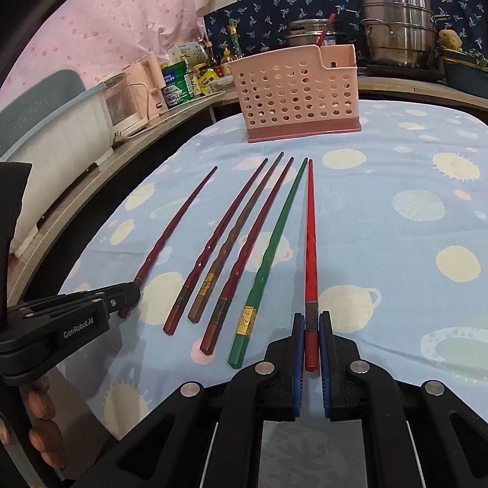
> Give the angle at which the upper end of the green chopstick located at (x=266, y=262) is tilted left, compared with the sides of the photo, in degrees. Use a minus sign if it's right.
-19
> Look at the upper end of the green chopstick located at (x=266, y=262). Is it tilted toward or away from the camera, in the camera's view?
away
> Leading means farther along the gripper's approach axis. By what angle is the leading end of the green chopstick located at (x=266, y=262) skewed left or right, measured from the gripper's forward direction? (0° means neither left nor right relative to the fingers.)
11° right
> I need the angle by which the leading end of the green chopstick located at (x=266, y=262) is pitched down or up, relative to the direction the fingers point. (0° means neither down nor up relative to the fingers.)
35° up
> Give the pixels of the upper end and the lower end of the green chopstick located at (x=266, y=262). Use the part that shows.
(x=306, y=158) and (x=233, y=368)
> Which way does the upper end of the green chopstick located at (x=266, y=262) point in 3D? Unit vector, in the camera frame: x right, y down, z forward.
[0.33, -0.71, 0.62]
